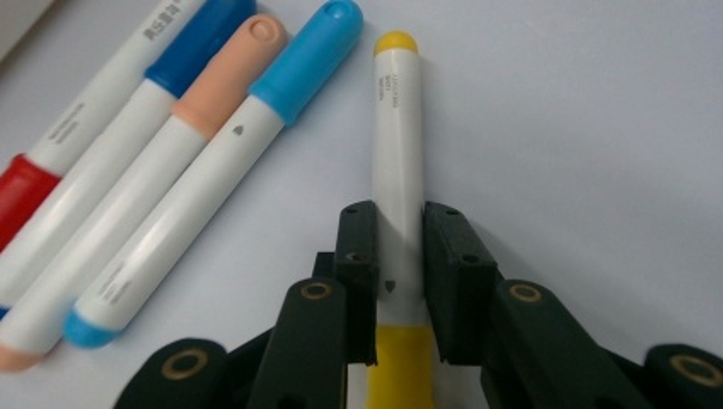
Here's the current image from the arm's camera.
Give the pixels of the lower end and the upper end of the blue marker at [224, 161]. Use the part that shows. [75, 344] and [355, 4]
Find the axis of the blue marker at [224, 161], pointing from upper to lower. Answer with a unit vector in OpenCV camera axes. (-0.59, 0.79, -0.14)
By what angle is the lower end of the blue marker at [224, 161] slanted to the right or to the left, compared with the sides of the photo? 39° to the left
